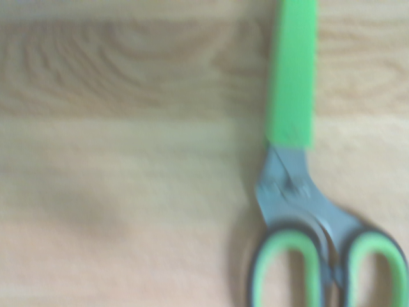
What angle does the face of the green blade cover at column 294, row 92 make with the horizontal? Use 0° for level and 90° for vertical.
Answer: 6 degrees
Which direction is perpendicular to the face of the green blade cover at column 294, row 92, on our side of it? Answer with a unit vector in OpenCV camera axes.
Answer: [-0.11, -0.06, -0.99]
